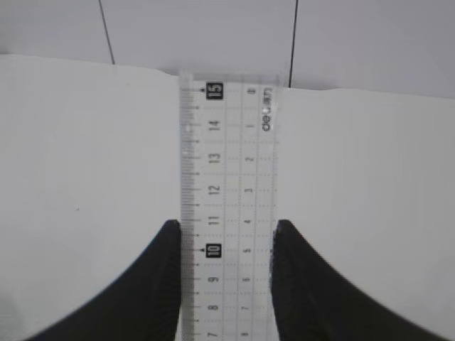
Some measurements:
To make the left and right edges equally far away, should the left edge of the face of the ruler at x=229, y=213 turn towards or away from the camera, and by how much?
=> turn it 1 degree away from the camera
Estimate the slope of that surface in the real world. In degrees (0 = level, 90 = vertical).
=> 65 degrees
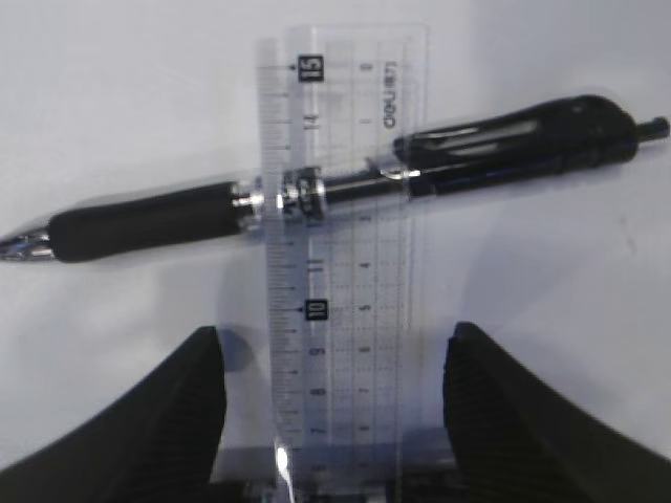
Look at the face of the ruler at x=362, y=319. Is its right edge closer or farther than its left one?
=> farther
